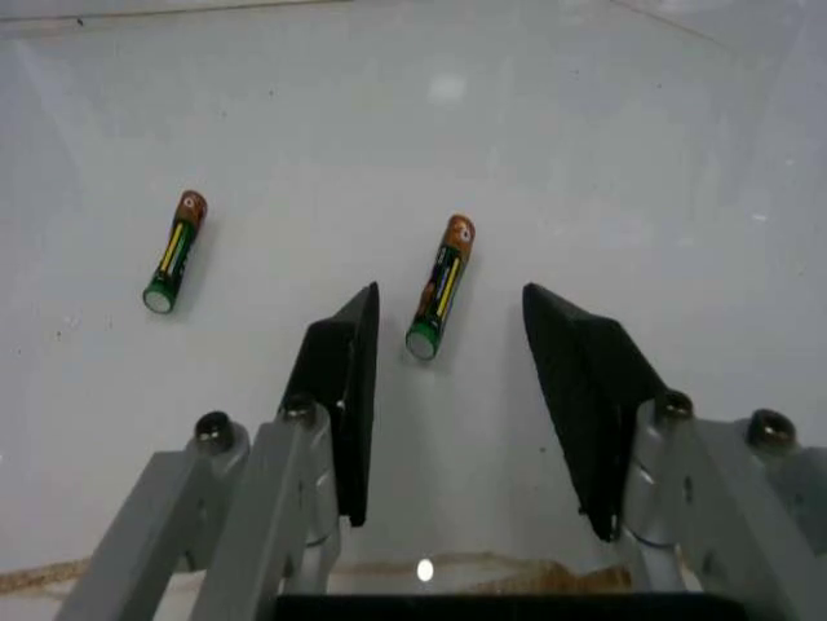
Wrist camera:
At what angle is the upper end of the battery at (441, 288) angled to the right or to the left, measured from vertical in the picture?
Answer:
right by 20°
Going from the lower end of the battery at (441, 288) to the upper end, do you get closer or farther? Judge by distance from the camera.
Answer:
farther
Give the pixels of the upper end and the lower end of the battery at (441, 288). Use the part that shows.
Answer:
(466, 217) and (416, 357)
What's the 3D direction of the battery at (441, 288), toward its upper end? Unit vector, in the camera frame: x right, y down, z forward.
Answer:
[0.38, -0.74, 0.56]
